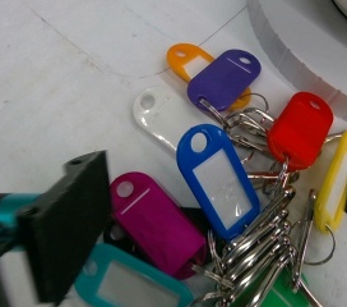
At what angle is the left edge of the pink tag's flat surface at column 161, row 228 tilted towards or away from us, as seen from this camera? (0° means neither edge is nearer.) 5 degrees away
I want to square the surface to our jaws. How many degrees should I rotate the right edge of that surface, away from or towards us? turn it 2 degrees towards us
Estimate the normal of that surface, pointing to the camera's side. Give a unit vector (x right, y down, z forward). [-0.05, -0.39, -0.92]
